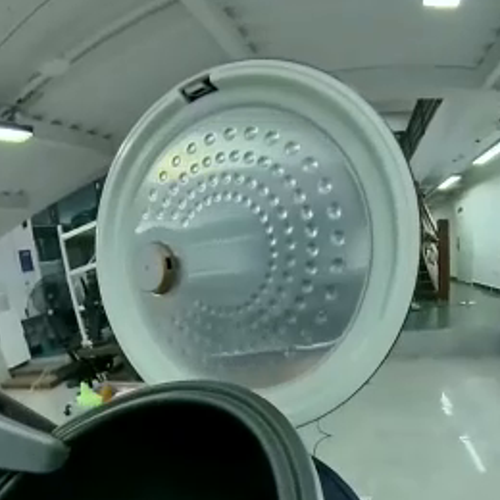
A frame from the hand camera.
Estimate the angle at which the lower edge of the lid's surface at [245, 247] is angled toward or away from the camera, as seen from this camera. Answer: Toward by 2 deg.
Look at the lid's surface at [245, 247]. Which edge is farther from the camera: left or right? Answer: Left.
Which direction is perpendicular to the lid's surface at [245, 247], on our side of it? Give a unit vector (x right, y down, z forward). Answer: (-0.50, -0.03, -0.87)
